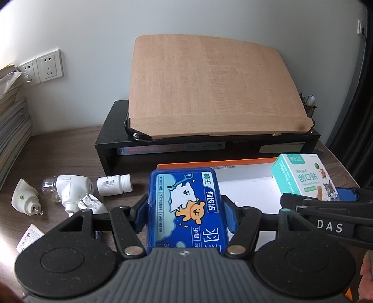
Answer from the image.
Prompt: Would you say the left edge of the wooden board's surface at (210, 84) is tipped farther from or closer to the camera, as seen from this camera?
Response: closer

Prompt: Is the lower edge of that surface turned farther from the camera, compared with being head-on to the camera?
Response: no

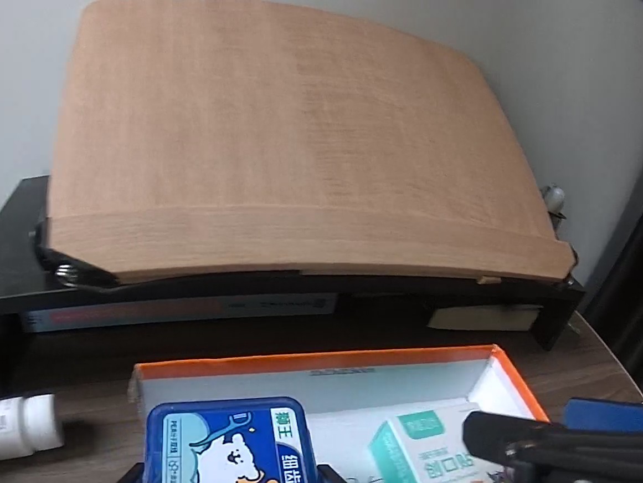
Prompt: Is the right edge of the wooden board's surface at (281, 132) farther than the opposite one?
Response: yes

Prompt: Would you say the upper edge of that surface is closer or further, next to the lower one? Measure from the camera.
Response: further

